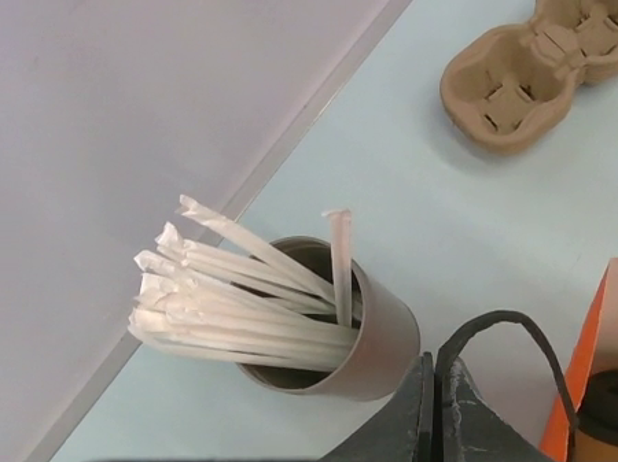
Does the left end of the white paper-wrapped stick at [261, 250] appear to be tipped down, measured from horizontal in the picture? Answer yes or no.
no

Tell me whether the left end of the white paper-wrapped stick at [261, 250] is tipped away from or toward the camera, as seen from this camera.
toward the camera

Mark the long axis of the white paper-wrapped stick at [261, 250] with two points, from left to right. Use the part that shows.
[178, 199] and [336, 297]

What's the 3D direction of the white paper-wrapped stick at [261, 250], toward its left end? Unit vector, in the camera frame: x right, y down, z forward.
(-0.72, -0.51, -0.47)

